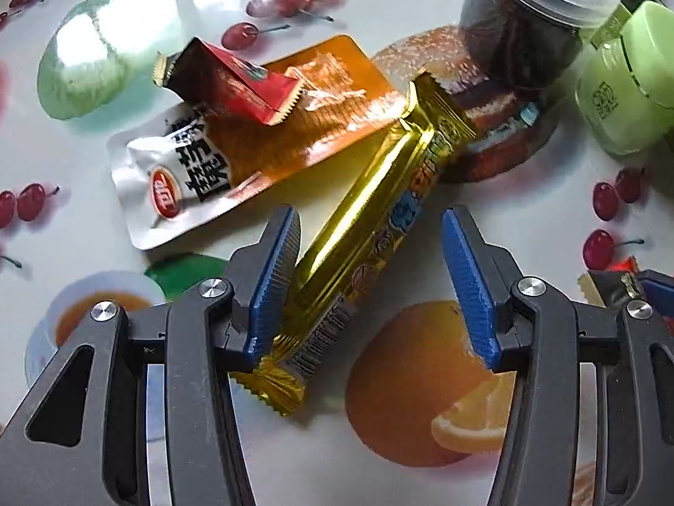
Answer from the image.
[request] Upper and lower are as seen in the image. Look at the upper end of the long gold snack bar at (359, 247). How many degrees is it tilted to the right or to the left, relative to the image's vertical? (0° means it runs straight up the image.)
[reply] Right by 32 deg
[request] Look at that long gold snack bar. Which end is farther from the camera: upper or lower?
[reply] Upper
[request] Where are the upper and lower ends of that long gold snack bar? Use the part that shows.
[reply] (453, 87) and (258, 400)
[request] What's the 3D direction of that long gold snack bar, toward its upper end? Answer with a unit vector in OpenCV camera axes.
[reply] (0.53, -0.84, 0.16)
